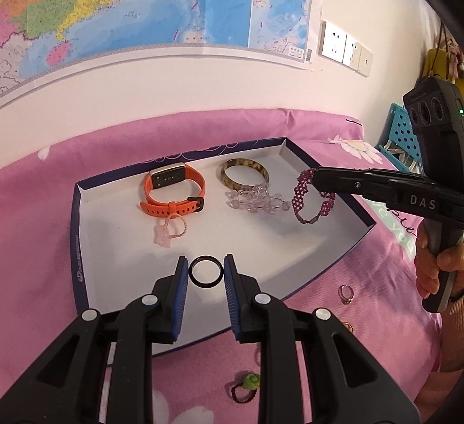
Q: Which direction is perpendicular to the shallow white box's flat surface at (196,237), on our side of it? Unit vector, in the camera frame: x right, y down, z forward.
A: (0.16, -0.64, -0.75)
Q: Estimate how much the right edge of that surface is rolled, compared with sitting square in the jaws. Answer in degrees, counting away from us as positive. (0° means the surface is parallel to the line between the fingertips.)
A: 2
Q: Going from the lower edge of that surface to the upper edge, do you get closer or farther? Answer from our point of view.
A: farther
